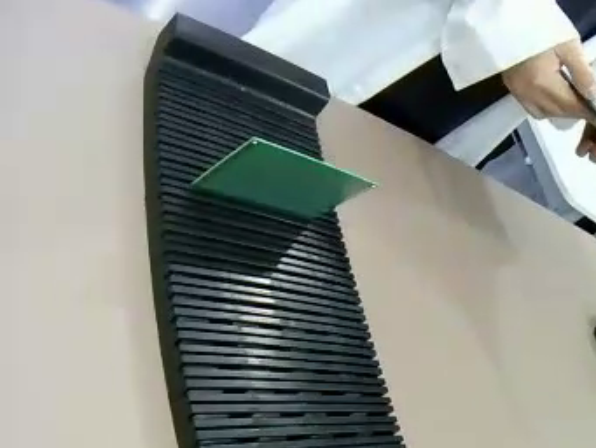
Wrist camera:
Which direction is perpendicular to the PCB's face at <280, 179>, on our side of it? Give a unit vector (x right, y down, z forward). [0.10, 0.89, -0.45]
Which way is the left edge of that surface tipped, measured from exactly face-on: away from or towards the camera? Towards the camera
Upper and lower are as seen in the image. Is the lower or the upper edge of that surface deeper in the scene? The lower edge
